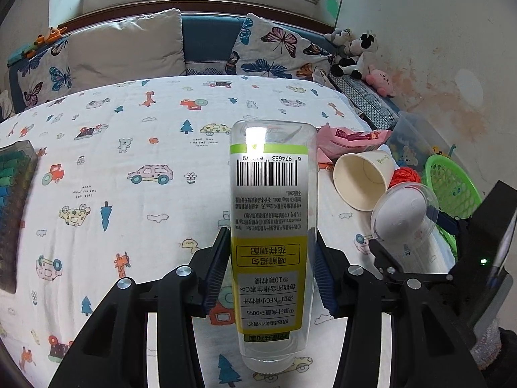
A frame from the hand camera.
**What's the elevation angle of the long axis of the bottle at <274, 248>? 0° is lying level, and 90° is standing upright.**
36 deg

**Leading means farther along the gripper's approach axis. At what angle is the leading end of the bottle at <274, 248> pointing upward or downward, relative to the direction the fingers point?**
73 deg up

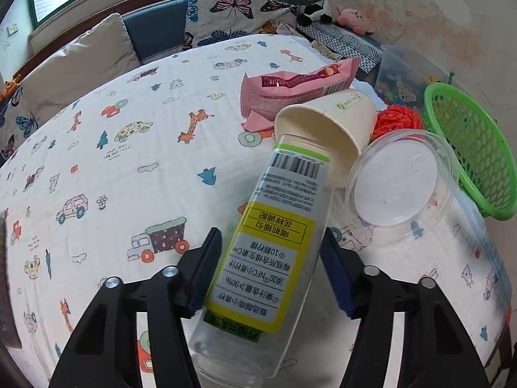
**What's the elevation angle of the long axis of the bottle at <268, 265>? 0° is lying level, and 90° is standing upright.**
0 deg

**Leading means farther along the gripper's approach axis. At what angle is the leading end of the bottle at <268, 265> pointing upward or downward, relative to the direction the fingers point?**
41 deg up

